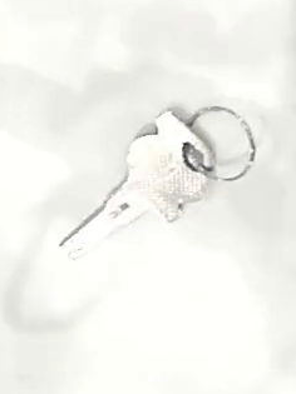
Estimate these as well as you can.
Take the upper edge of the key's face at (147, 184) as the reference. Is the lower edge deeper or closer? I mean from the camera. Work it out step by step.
Normal (right, down, forward): x=-0.30, y=0.49, z=-0.82
Result: Deeper
